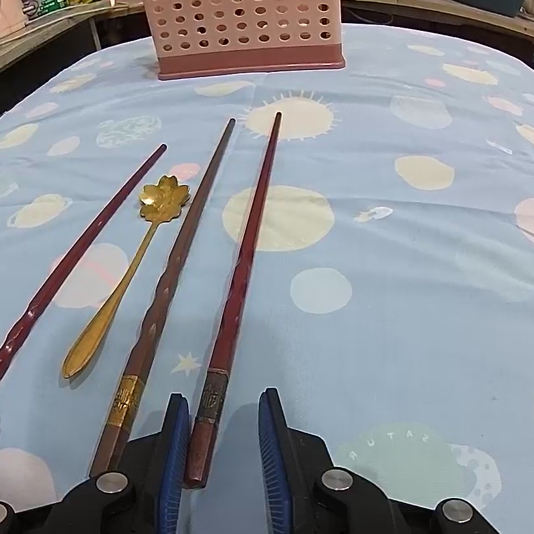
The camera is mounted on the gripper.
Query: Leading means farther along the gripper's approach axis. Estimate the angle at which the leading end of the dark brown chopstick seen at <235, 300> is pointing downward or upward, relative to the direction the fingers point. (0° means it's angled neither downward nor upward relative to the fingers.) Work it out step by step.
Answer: Ends: upper <279, 112>; lower <191, 488>
Axis, lower to upper (right, down, forward): [0.13, -0.71, 0.69]
Fingers: [-0.10, -0.15, 0.98]
Result: Upward by 38°
